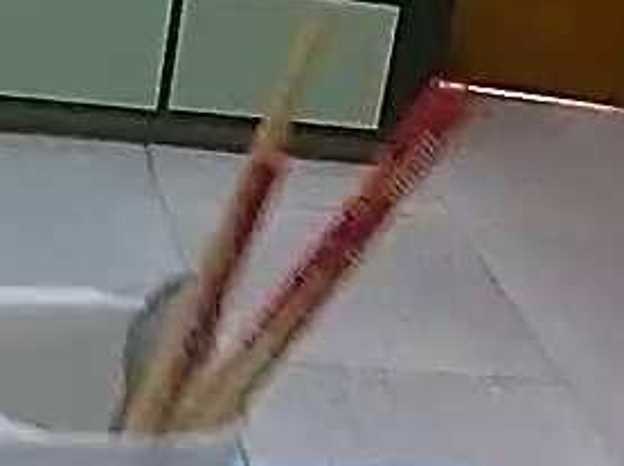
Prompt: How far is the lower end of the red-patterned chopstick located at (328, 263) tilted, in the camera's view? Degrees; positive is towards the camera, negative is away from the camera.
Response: -18

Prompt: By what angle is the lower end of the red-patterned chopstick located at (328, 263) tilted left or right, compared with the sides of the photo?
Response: 38 degrees left

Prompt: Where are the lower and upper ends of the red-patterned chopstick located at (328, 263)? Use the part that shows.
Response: (187, 439) and (463, 84)

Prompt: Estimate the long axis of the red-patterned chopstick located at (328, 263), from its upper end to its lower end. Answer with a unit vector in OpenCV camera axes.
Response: (-0.59, 0.75, 0.29)

